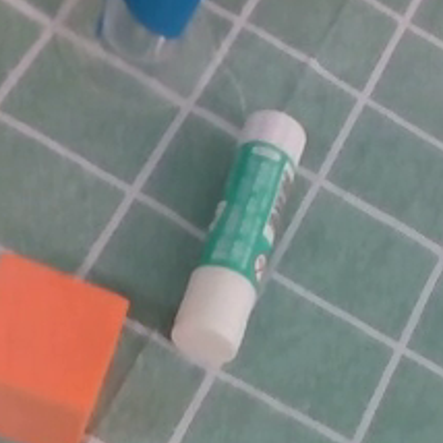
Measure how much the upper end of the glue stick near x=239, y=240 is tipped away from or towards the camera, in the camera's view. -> 34 degrees away from the camera
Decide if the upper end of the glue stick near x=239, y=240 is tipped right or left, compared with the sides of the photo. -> right
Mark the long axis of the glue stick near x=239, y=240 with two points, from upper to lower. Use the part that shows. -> x=281, y=113 and x=198, y=362
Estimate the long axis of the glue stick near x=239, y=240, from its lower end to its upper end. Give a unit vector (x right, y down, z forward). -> (0.28, -0.78, 0.57)
